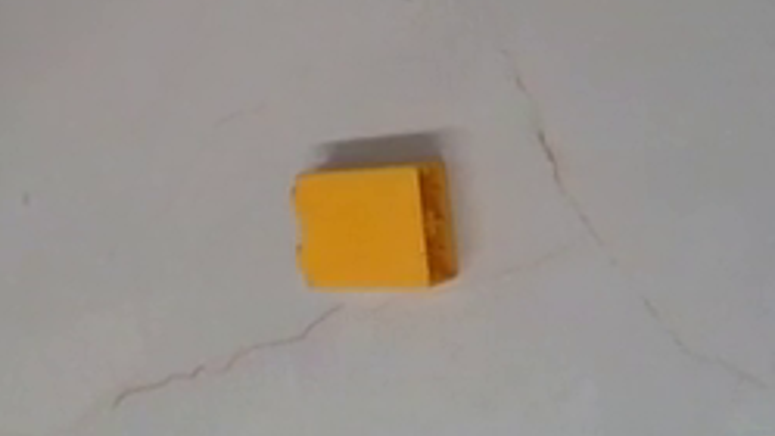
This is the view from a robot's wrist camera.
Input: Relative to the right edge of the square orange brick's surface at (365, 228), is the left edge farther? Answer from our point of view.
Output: yes
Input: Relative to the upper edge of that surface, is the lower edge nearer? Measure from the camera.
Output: no
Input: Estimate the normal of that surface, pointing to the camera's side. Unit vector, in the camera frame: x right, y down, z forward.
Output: (-0.50, 0.14, -0.85)
